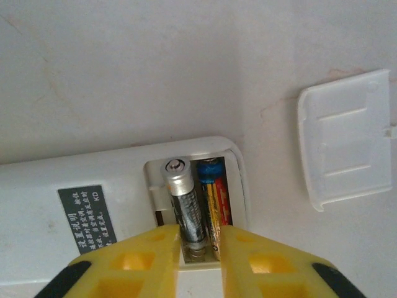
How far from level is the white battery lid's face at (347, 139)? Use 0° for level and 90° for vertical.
0 deg.
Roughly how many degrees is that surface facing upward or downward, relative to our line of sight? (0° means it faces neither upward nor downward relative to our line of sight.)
Downward by 18 deg.
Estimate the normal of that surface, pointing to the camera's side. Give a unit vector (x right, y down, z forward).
x=-0.05, y=0.31, z=-0.95
